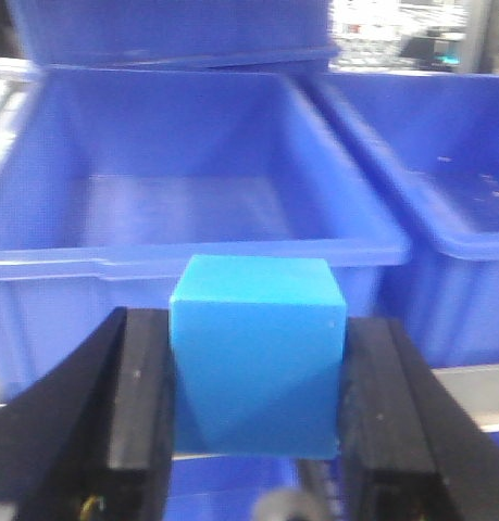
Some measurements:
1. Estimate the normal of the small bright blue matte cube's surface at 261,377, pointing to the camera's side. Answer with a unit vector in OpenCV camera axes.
[0.03, 0.41, -0.91]
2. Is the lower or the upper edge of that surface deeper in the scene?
lower
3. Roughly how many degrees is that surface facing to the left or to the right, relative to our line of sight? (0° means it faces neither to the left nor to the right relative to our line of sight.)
3 degrees right
